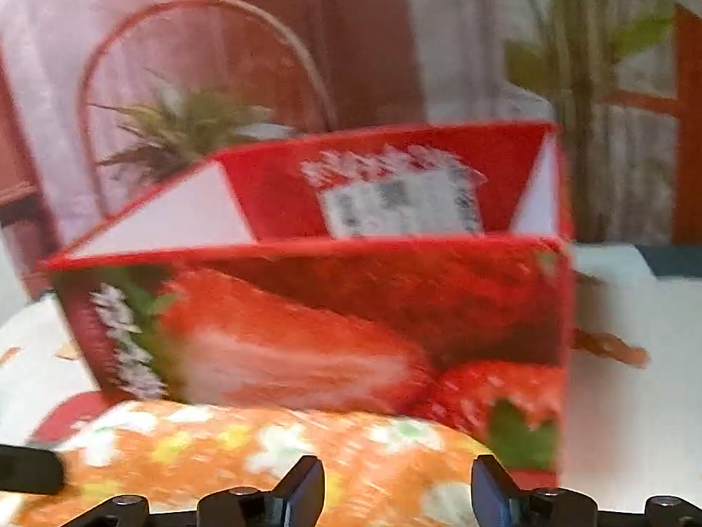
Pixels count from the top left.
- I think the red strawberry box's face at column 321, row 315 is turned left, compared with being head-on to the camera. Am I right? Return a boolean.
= True
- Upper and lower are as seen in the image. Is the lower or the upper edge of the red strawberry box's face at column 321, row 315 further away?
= The lower edge.
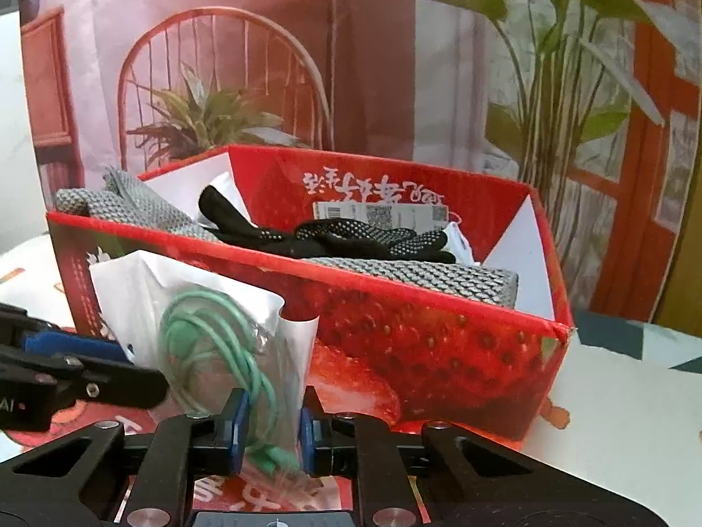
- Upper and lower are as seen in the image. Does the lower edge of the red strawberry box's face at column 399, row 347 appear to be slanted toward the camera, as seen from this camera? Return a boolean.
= False
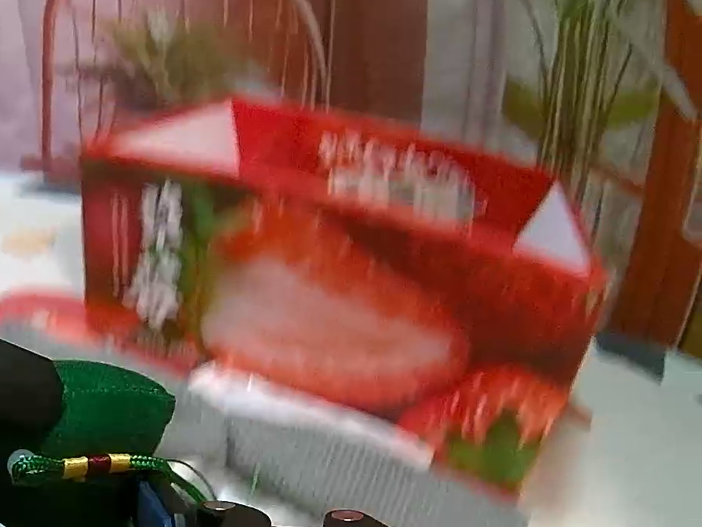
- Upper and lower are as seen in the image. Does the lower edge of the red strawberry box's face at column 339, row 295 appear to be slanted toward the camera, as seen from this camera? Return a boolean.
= False
